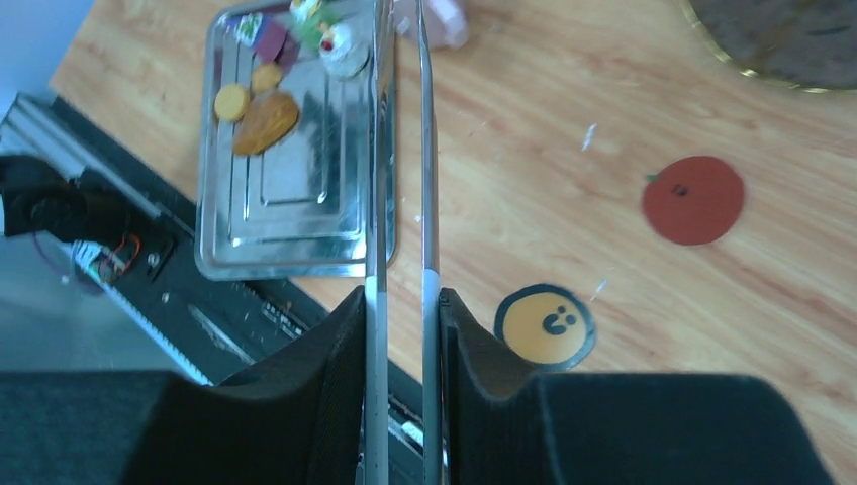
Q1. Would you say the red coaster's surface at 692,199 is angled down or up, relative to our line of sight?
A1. Up

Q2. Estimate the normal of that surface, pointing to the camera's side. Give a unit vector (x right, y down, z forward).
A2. [-0.28, -0.11, -0.95]

